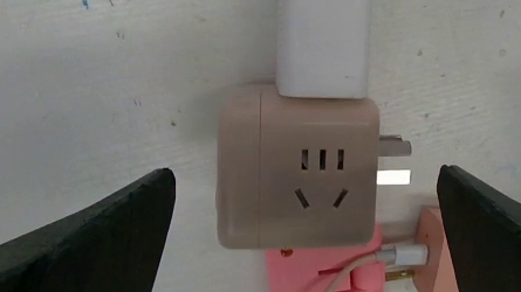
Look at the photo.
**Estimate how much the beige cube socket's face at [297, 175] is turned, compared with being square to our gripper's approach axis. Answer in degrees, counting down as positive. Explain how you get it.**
Normal (right, down, forward): x=-0.02, y=0.25, z=-0.97
Fingers: x=0.09, y=-0.81, z=0.58
Result: -40

